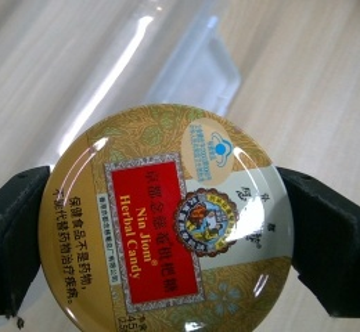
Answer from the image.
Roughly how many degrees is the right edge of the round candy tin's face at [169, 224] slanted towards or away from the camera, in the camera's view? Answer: Away by 7 degrees
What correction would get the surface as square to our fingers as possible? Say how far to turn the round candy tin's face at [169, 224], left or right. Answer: 0 degrees
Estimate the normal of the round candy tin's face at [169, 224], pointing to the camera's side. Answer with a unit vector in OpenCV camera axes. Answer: (0.15, -0.09, -0.98)
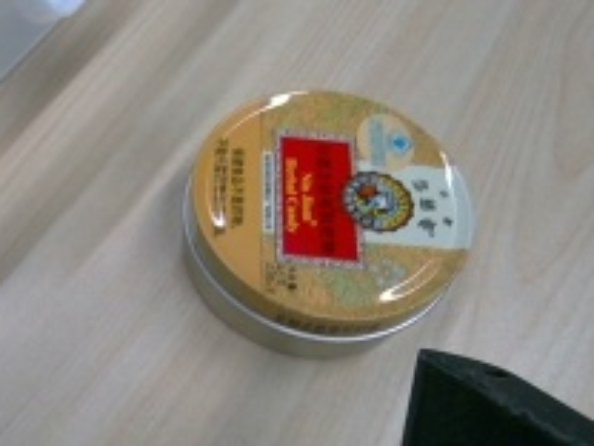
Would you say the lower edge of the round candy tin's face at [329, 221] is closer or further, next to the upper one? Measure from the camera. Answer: Closer
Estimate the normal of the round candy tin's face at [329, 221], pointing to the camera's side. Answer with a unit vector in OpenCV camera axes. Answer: (0.26, -0.55, -0.79)
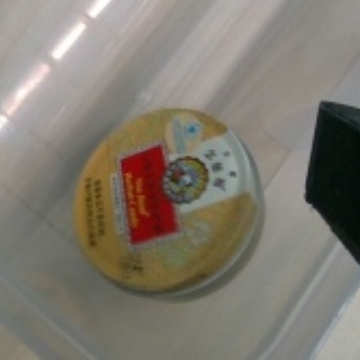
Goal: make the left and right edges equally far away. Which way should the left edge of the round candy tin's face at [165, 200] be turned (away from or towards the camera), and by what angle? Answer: Turn it towards the camera by 14 degrees
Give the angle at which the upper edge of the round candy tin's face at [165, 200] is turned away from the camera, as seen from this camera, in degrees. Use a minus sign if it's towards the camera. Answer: 11
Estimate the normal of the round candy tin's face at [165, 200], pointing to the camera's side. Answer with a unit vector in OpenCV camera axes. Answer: (-0.21, -0.23, -0.95)
